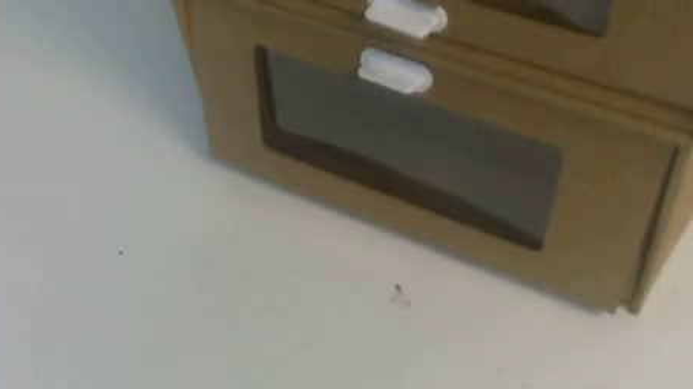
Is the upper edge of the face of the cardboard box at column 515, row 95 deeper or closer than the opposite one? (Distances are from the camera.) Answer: closer
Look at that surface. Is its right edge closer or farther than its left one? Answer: closer
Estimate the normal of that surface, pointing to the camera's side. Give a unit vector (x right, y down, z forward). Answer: x=-0.51, y=0.70, z=-0.50
